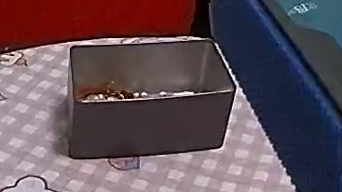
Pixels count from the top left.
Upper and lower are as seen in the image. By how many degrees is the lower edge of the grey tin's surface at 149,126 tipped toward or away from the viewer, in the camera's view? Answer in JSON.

{"direction": "away", "degrees": 40}

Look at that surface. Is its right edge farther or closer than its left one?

Farther

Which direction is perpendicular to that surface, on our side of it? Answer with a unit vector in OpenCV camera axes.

[0.21, 0.58, -0.78]

